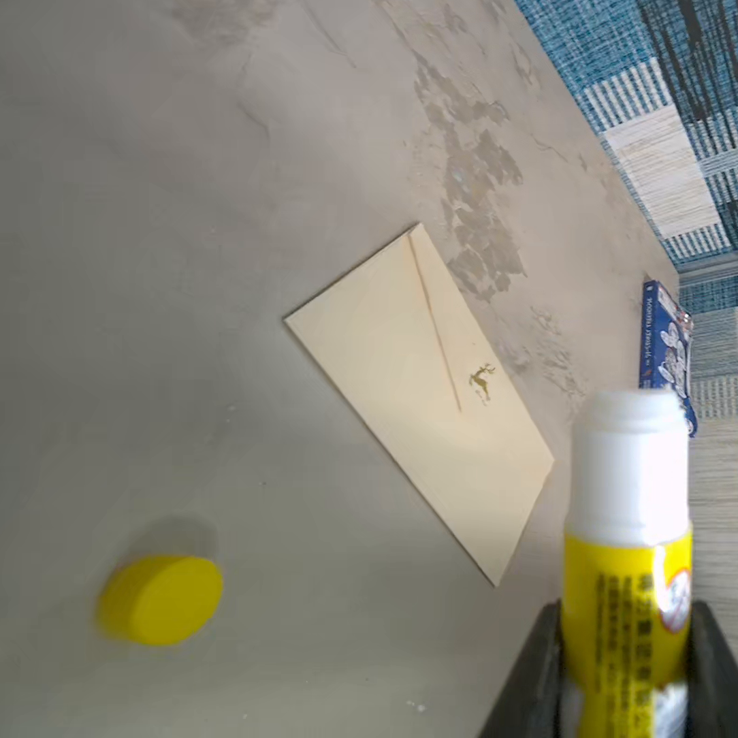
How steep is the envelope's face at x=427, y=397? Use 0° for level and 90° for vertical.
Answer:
0°.
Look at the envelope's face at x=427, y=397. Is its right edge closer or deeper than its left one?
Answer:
Deeper.
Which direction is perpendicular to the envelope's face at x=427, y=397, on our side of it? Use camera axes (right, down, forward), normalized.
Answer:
x=0.59, y=-0.10, z=-0.80
